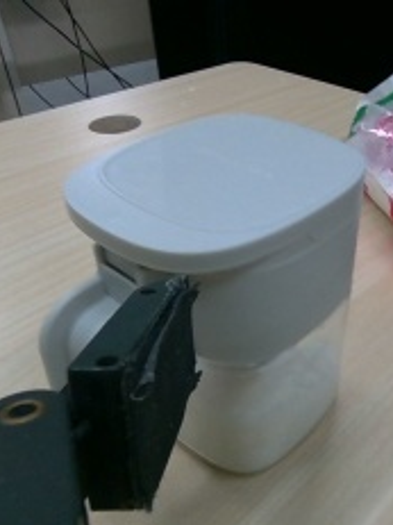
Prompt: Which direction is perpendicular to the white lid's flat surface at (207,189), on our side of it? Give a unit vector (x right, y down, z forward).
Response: [-0.09, -0.79, -0.61]

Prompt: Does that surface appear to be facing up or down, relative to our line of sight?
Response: up

